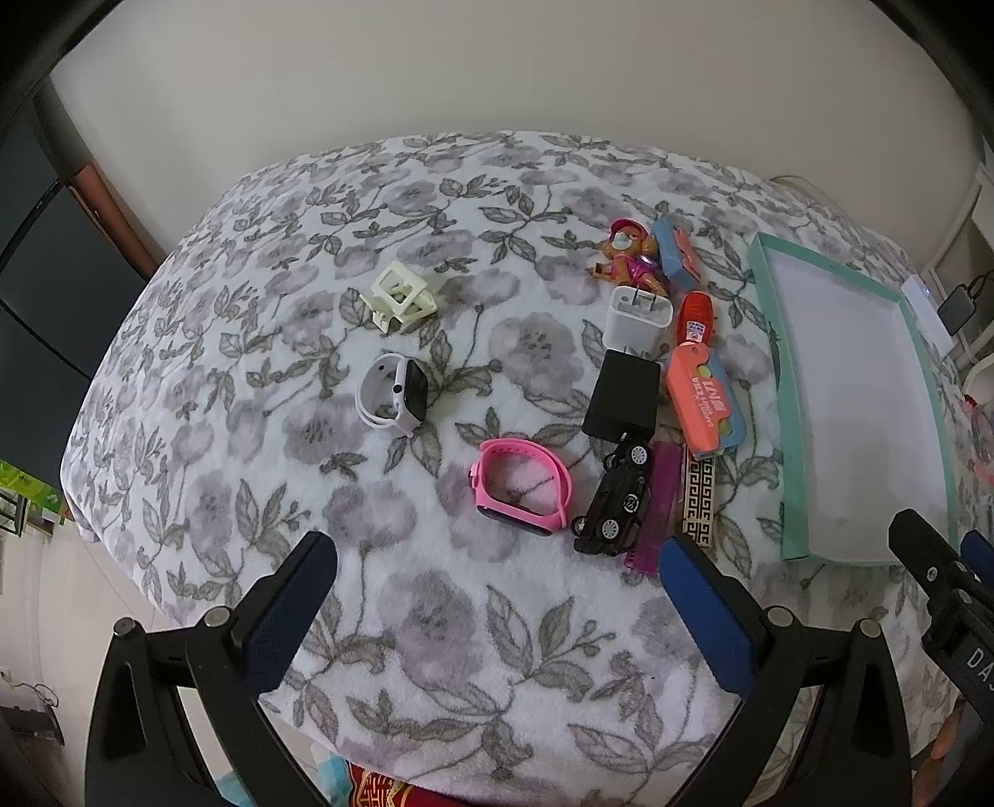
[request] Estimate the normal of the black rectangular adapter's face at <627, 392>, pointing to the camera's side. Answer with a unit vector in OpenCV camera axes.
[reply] x=-0.09, y=-0.52, z=-0.85
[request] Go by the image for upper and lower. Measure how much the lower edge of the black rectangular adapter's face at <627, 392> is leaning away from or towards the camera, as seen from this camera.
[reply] towards by 34°
